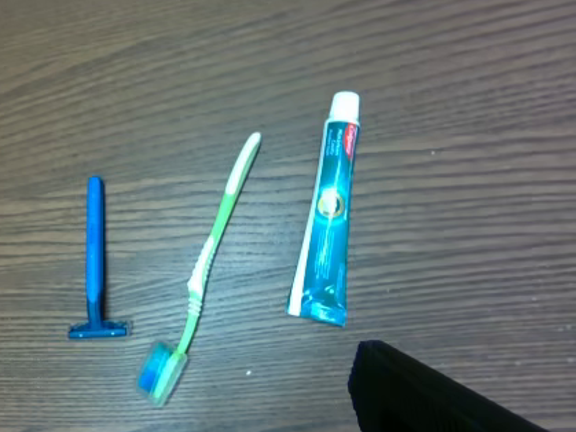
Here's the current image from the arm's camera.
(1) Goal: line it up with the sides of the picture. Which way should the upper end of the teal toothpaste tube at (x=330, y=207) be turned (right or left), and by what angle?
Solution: Turn it 8° left.
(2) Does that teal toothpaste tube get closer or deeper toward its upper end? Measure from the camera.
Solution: Deeper.
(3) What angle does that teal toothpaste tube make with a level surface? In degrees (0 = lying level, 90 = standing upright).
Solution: 5°.
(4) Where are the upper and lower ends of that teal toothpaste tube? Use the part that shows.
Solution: (x=346, y=91) and (x=313, y=319)
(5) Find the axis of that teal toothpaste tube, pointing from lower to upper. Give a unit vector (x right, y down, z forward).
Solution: [0.15, -0.97, 0.19]
